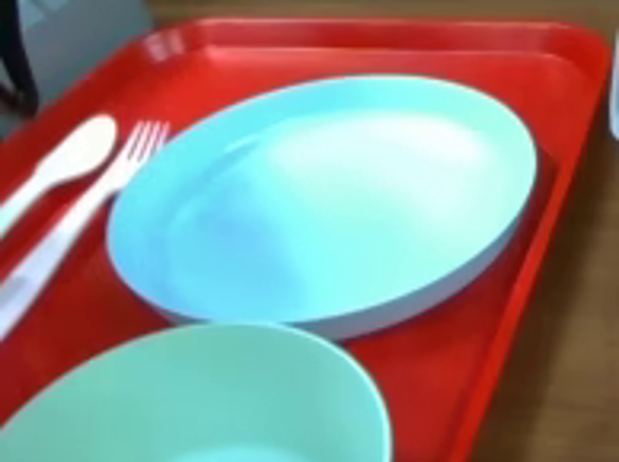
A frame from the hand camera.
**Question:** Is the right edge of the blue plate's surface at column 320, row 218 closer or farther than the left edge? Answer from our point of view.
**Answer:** Closer

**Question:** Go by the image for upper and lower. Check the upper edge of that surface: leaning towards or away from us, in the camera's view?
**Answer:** Away from us

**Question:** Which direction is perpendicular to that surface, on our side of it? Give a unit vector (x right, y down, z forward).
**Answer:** (-0.20, -0.79, -0.57)

